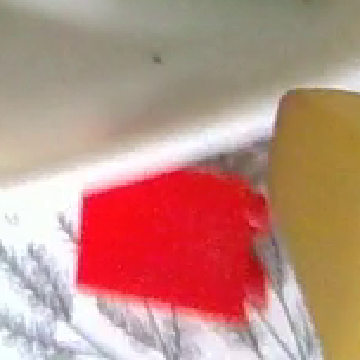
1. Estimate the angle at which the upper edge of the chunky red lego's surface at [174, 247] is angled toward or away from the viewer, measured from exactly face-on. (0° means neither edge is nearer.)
7° toward the viewer
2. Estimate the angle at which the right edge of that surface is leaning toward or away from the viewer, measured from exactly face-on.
1° toward the viewer
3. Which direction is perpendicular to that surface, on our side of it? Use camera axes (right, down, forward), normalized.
(0.00, 0.07, -1.00)
